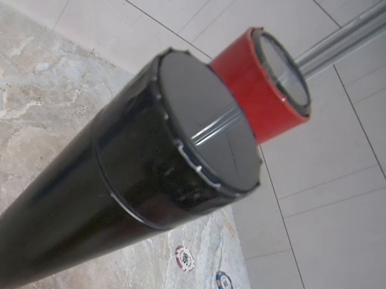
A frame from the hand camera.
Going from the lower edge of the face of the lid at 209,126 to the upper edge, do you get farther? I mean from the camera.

yes

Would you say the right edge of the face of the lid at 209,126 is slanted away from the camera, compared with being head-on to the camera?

yes

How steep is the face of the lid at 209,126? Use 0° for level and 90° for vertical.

0 deg

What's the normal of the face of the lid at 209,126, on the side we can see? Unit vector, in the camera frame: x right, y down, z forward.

[0.79, -0.48, -0.38]

